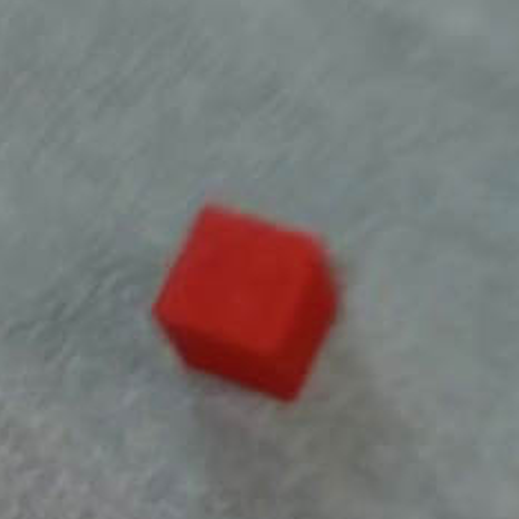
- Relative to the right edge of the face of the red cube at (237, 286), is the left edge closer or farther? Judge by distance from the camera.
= farther
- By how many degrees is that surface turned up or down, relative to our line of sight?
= up by 27°
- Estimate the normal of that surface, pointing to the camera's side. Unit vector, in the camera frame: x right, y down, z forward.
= (-0.18, -0.47, -0.87)
